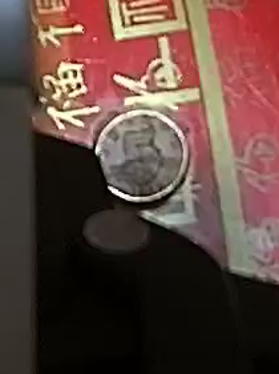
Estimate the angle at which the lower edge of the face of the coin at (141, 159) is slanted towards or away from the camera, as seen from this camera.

6° towards

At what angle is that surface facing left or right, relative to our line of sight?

1° right

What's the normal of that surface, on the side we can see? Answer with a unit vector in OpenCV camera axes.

[0.02, -0.08, -1.00]

